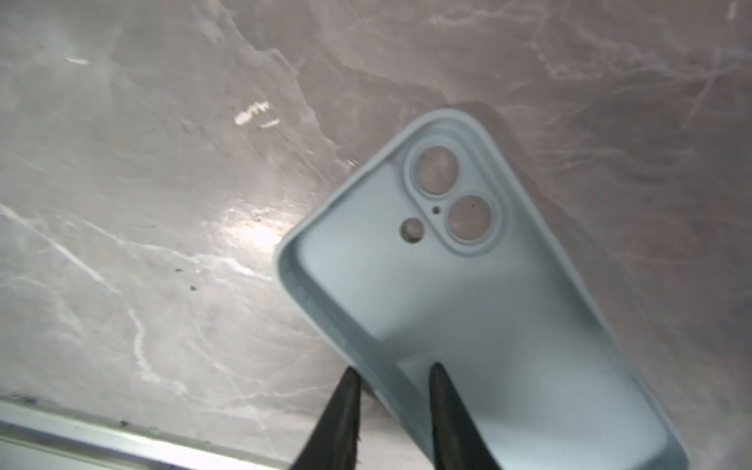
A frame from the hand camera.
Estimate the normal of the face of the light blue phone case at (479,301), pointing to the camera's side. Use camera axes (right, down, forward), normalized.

(-0.09, 0.24, -0.97)

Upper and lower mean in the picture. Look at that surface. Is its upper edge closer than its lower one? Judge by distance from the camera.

Yes

